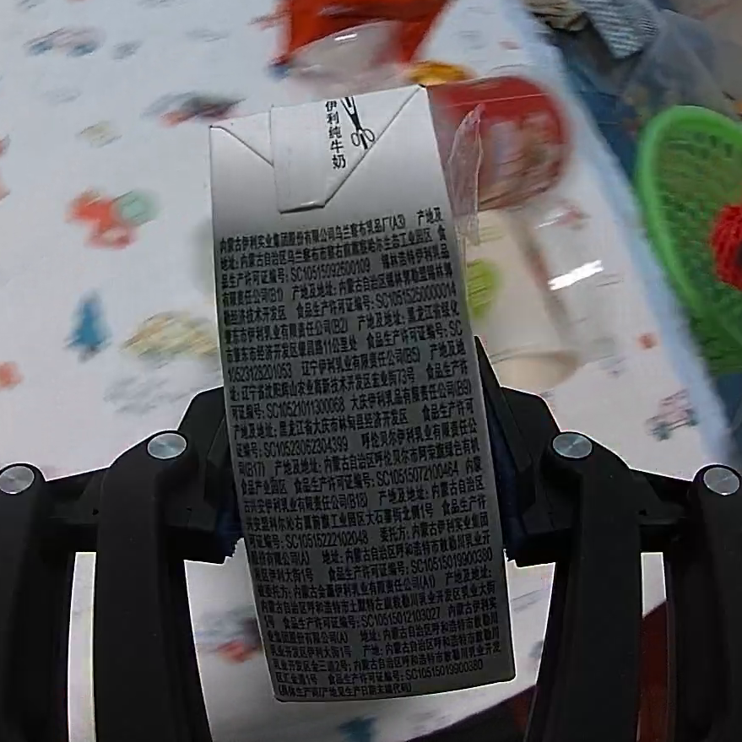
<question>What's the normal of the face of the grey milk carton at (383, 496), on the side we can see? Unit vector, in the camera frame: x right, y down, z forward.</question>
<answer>(-0.04, -0.03, -1.00)</answer>
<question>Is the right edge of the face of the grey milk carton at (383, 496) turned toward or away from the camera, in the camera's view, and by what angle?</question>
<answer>1 degree toward</answer>
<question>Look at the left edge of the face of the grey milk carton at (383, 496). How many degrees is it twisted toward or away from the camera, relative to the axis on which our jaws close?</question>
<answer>4 degrees away</answer>
